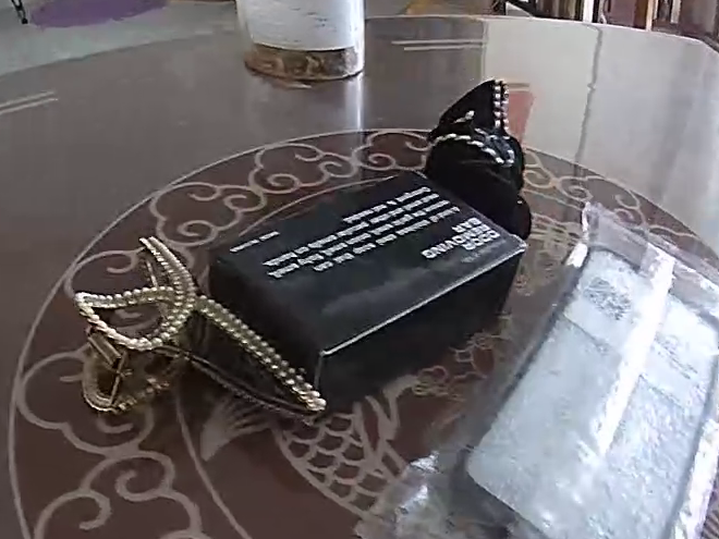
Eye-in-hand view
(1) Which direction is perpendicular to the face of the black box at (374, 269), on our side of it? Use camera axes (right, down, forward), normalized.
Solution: [0.13, -0.79, -0.60]
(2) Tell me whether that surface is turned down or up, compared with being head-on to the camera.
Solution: Up
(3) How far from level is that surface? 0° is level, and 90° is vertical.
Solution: 1 deg
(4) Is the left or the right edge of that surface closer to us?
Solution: The left edge
